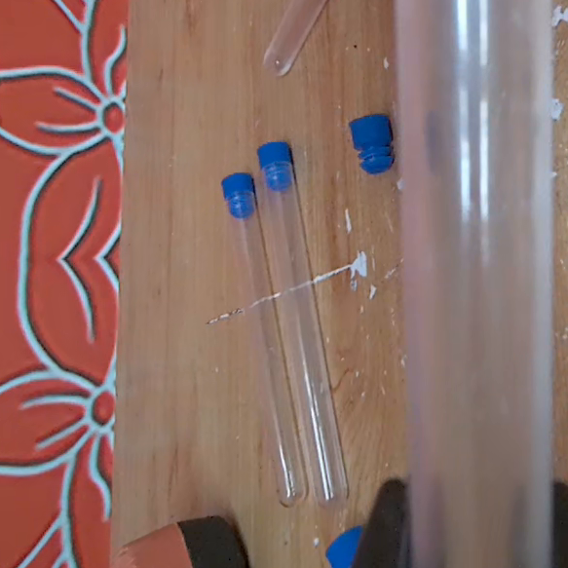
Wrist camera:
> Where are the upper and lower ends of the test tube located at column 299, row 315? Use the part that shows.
column 271, row 142 and column 329, row 503
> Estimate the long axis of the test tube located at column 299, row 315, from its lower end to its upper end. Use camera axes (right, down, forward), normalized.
[-0.18, -0.95, 0.26]
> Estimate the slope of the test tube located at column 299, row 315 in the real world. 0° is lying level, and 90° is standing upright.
1°
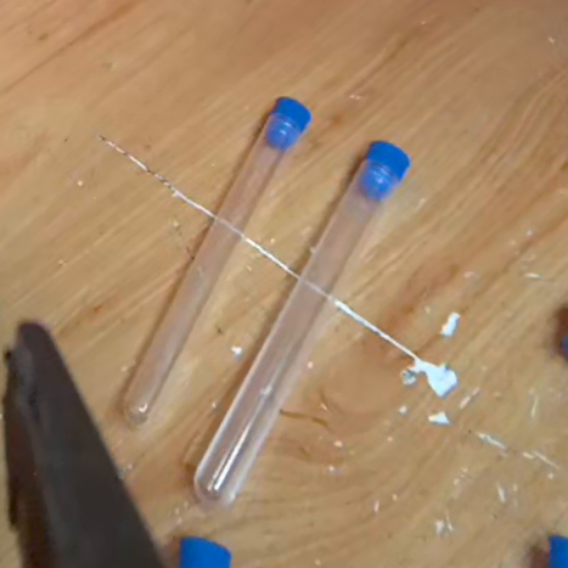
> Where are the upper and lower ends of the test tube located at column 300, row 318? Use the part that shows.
column 390, row 143 and column 206, row 503
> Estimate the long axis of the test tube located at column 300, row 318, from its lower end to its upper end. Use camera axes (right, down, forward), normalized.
[0.47, -0.76, 0.45]
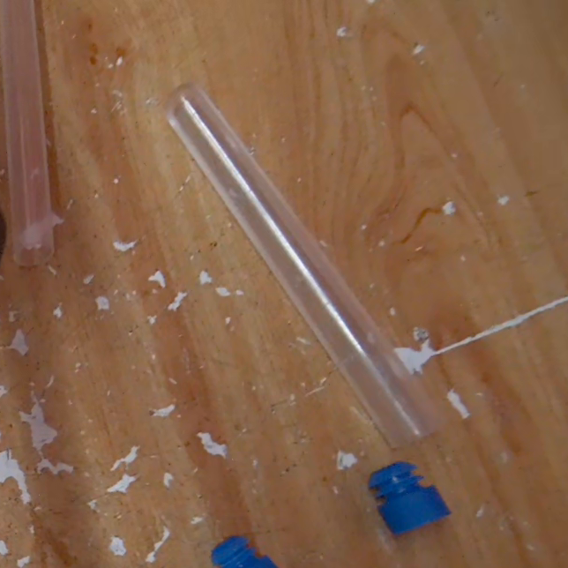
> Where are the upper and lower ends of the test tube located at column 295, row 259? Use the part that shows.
column 176, row 90 and column 420, row 438
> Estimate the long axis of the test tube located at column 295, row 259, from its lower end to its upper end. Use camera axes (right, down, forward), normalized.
[-0.55, -0.81, 0.19]
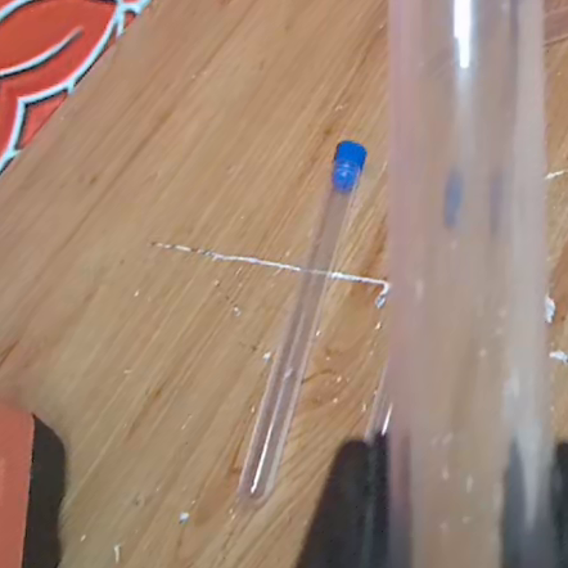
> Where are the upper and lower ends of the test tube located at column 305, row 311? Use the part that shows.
column 353, row 141 and column 249, row 504
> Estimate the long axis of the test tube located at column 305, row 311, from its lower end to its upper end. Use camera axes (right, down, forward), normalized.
[0.27, -0.87, 0.42]
